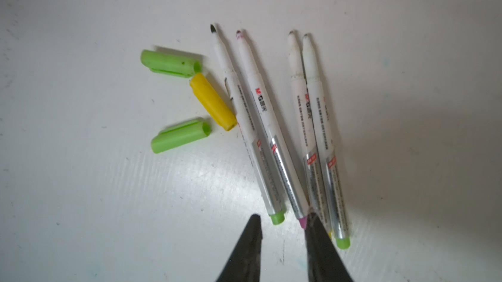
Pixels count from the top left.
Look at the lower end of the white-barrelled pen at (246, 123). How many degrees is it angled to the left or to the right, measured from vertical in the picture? Right by 19 degrees
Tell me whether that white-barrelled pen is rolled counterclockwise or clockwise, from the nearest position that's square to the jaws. CCW
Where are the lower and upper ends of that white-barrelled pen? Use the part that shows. (280, 223) and (212, 24)
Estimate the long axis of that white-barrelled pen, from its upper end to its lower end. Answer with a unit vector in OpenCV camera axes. [0.35, 0.94, 0.01]
